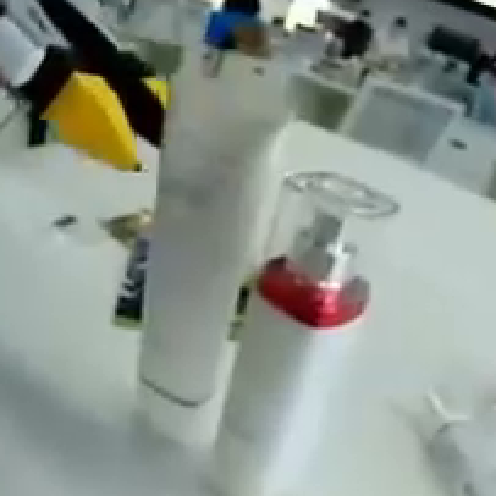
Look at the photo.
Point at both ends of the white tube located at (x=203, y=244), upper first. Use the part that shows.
(x=245, y=55) and (x=167, y=436)
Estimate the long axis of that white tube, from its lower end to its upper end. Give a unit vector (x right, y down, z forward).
(0.22, -0.90, -0.38)
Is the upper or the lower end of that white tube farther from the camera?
The lower end
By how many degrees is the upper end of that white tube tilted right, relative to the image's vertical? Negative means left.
12
